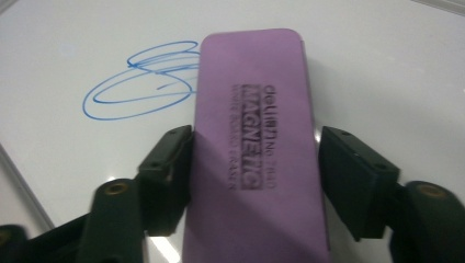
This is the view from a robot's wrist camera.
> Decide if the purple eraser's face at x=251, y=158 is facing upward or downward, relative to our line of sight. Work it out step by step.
Normal (right, down, forward): [-0.12, -0.35, -0.93]
Result: upward
